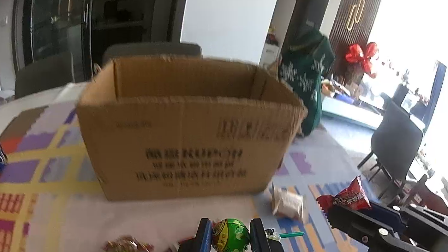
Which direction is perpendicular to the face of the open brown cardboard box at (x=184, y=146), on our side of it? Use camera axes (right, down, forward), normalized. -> [0.19, 0.59, -0.79]
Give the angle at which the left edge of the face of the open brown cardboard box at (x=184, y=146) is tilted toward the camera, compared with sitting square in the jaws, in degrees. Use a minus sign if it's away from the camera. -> 12
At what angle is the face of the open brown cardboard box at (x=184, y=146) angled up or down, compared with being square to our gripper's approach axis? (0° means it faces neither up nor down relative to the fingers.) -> 36° down
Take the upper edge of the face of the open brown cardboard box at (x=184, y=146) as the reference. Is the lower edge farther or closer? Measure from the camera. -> Farther
